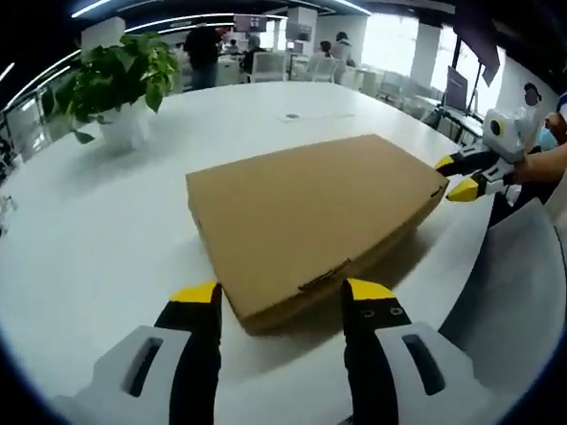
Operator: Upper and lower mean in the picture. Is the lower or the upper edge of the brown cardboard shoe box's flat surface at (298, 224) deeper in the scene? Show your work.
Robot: Normal (right, down, forward): [0.04, -0.70, -0.72]
Result: The upper edge.
